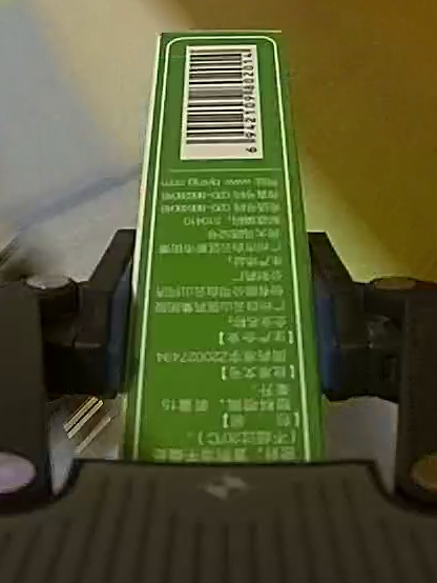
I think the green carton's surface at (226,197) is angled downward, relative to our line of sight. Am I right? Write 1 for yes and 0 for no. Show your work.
Normal (right, down, forward): (-0.05, -0.50, -0.86)
Result: 0
